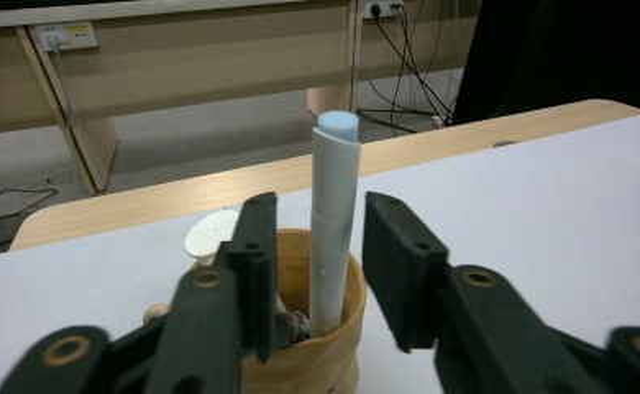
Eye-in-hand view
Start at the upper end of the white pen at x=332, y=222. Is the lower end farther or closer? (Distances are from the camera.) Farther.
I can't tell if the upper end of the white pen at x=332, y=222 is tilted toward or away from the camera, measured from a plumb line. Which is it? Away from the camera.
